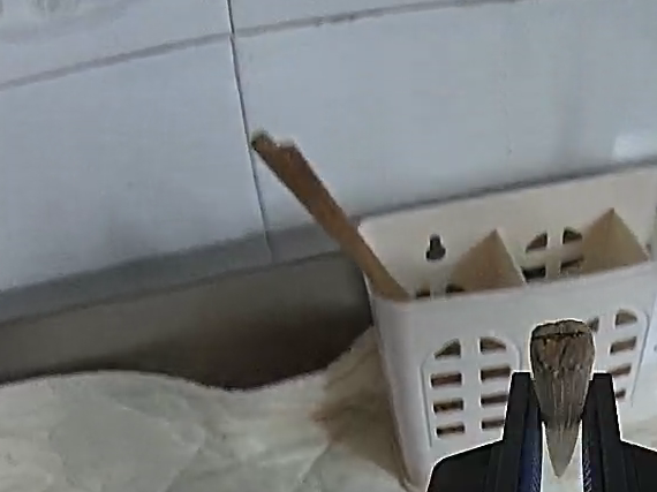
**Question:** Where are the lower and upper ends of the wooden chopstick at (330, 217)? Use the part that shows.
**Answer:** (403, 303) and (260, 129)

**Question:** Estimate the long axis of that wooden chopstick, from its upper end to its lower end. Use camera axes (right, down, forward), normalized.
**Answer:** x=0.46, y=0.51, z=0.73

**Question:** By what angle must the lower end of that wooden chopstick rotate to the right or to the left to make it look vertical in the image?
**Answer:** Turn it 39° left

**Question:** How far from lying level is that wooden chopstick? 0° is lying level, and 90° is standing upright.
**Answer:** 64°

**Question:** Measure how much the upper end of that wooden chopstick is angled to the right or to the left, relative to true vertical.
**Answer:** 22° left

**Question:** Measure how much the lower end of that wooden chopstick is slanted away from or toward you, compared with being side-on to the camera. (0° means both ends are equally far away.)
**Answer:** 46° away

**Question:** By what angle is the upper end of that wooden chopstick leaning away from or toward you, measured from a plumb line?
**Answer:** 15° toward

